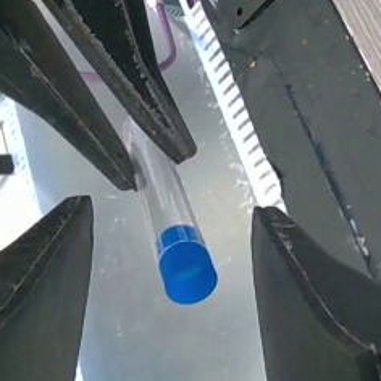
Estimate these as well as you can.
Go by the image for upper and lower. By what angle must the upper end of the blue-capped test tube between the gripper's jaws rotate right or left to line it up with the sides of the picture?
turn it 18° right
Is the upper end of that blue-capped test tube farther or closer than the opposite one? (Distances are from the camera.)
farther
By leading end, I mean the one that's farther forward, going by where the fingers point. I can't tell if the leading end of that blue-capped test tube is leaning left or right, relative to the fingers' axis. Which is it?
left
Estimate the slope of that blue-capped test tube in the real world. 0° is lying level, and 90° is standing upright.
22°
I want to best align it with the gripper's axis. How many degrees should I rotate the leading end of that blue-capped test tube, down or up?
turn it 21° up
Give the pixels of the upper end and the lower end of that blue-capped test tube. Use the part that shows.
(x=136, y=117) and (x=198, y=302)
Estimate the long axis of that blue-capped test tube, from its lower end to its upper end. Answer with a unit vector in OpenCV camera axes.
x=-0.22, y=-0.55, z=0.81
